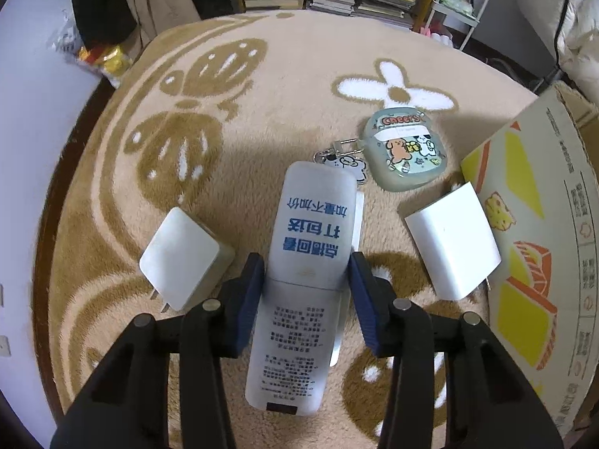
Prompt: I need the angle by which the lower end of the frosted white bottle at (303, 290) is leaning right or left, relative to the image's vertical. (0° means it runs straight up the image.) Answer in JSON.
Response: {"direction": "left", "degrees": 7}

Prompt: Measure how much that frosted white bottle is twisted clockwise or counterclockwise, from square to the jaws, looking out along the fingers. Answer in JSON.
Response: {"direction": "clockwise", "degrees": 8}

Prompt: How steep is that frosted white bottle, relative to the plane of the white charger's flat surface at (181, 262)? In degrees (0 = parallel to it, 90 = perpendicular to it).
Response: 1°

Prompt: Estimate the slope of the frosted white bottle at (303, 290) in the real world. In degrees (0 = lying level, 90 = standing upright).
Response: 2°

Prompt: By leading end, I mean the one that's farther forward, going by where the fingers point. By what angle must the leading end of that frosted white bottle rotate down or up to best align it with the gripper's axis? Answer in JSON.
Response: {"turn": "down", "degrees": 57}

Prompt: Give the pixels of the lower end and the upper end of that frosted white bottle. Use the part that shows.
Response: (286, 414) and (318, 162)

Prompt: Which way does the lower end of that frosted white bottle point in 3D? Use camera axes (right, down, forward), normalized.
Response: [-0.13, 0.97, -0.19]

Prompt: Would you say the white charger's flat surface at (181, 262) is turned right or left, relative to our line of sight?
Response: Left

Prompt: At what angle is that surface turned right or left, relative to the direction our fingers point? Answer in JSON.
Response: {"direction": "left", "degrees": 9}

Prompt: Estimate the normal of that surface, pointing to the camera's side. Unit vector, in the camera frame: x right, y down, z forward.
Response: [-0.14, -0.22, -0.97]

